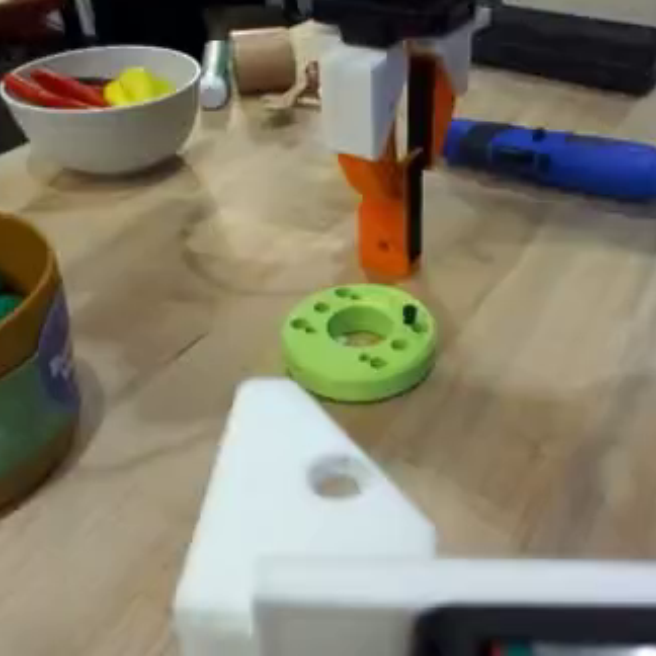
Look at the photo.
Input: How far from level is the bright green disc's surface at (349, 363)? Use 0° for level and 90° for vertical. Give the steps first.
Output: Normal (right, down, forward): (-0.06, -0.77, -0.63)
Up: (-0.06, -0.78, -0.62)
Result: 1°
